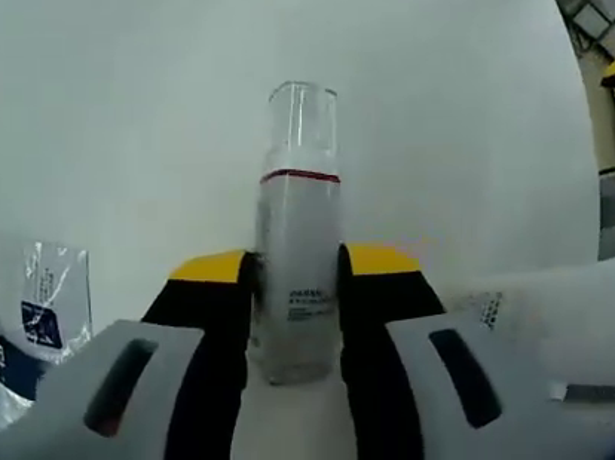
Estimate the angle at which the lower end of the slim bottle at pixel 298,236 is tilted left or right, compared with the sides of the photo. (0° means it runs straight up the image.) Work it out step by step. Ends: lower 289,385; upper 304,82
Result: left by 3 degrees
